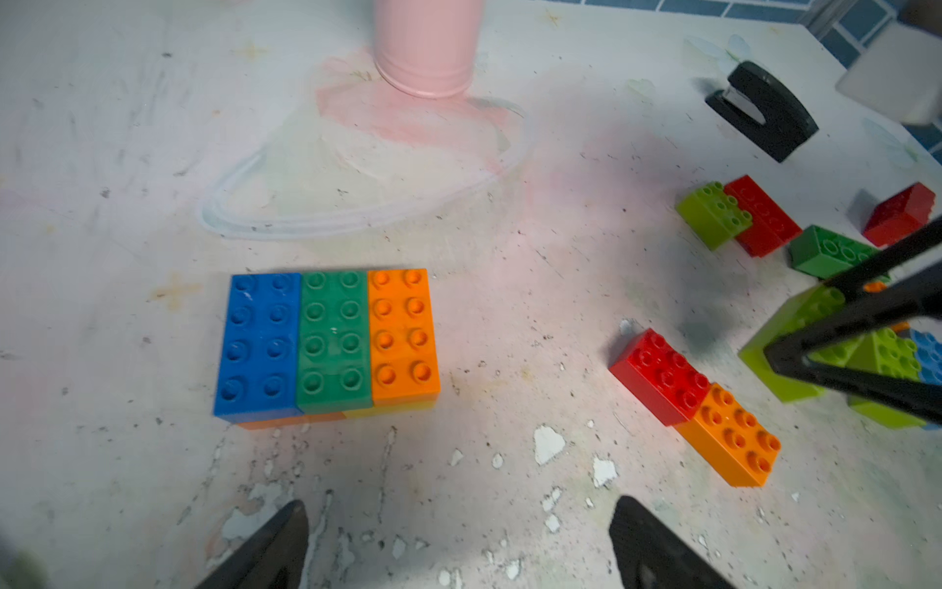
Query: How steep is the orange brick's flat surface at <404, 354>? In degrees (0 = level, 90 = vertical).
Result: 0°
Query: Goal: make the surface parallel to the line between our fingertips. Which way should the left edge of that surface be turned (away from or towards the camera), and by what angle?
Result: turn it 9° away from the camera
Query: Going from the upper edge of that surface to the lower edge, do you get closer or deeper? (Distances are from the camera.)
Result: closer
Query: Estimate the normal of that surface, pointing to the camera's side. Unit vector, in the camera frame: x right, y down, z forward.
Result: [0.19, -0.46, -0.87]
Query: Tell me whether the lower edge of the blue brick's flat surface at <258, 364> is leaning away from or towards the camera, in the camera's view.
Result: towards
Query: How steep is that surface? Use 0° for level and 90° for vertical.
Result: 1°
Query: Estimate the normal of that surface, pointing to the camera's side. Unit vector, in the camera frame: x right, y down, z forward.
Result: [0.17, -0.47, -0.87]
